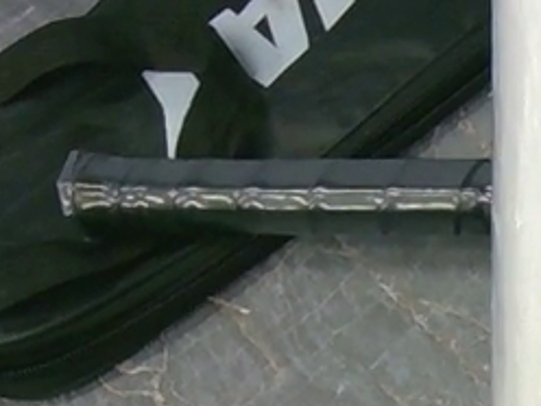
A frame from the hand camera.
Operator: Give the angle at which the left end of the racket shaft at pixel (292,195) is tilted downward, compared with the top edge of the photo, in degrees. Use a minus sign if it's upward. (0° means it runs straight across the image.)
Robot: 0
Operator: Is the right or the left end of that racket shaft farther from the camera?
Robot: The left end.
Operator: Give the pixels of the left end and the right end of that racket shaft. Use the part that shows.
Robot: (59,194) and (491,195)
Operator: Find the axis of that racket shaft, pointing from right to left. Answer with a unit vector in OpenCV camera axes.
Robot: [-0.88, 0.06, 0.47]
